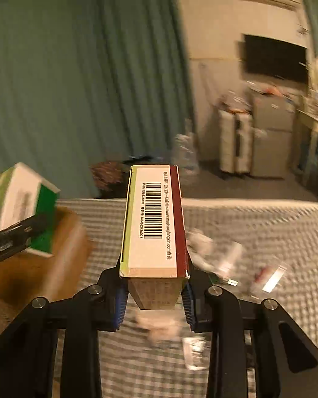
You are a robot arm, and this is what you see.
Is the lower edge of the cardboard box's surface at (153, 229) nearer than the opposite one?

Yes

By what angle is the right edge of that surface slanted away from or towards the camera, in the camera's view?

4 deg towards

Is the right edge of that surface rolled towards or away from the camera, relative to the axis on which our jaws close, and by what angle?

3 deg towards

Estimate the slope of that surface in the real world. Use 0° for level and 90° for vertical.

14 deg

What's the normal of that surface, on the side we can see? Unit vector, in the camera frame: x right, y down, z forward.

x=-0.04, y=-0.62, z=-0.79

